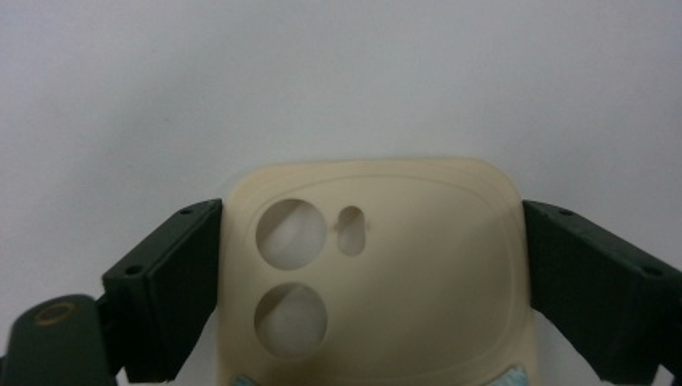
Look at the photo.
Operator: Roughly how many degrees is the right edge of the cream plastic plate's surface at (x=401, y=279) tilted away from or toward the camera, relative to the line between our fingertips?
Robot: 0°.
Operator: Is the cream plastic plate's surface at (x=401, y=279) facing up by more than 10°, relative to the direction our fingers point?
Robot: Yes.
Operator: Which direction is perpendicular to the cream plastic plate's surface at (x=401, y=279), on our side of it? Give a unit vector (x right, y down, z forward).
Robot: [0.00, -0.12, -0.99]
